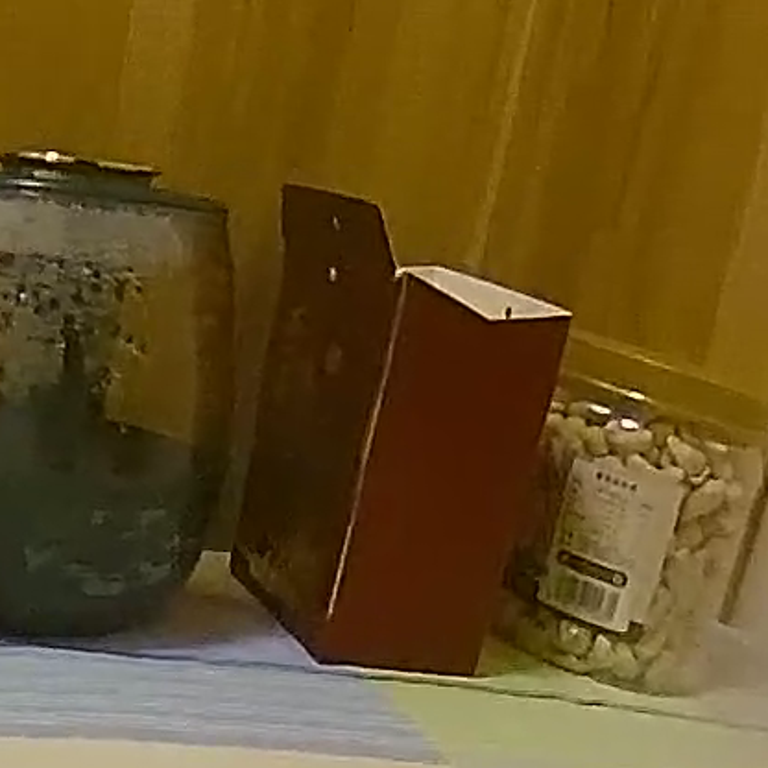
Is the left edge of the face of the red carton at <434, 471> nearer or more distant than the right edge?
nearer
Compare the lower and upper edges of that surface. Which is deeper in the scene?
lower
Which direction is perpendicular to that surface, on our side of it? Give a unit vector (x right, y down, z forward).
(0.39, 0.19, -0.90)
